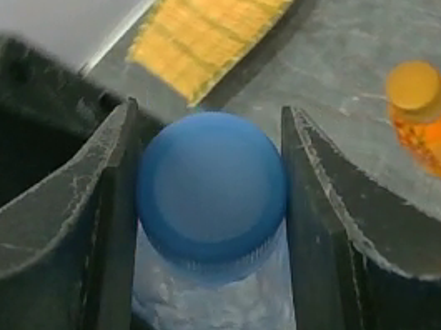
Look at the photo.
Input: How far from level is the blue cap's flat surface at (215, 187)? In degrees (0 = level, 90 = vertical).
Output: 31°
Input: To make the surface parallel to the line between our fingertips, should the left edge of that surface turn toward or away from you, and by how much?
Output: turn it 2° away from me
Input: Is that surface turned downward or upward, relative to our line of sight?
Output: upward
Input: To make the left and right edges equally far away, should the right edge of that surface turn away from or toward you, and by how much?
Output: turn it 2° toward me
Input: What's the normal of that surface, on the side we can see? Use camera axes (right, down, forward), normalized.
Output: x=0.03, y=-0.32, z=-0.95
